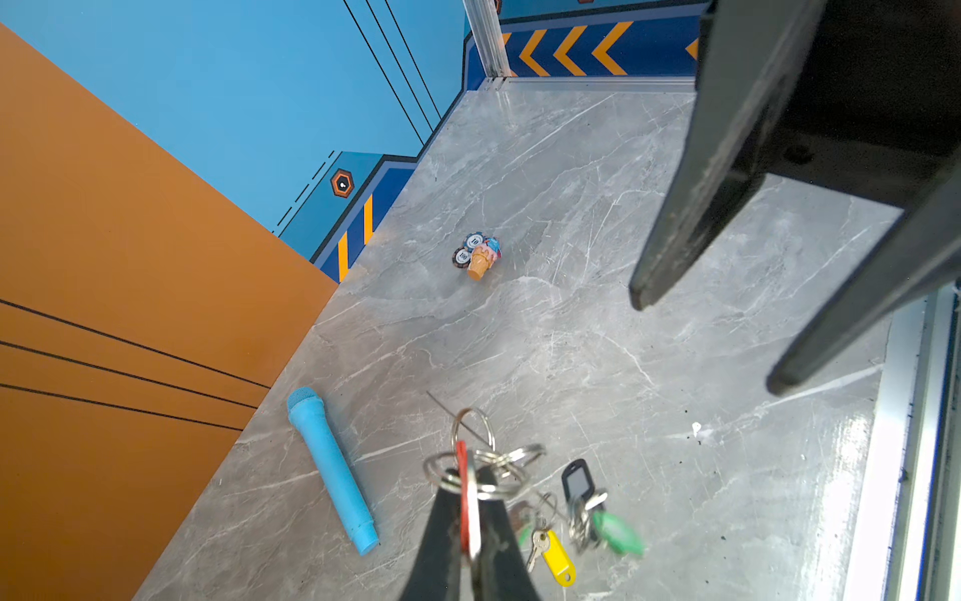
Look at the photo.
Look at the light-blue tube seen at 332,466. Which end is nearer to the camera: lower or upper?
The lower end.

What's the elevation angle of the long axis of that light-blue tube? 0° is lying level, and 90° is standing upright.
4 degrees.

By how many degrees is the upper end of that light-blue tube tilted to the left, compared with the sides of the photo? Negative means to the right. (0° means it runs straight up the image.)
24

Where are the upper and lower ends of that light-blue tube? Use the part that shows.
297,389 and 370,550

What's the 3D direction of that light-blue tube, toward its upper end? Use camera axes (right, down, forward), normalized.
x=-0.63, y=-0.60, z=0.49

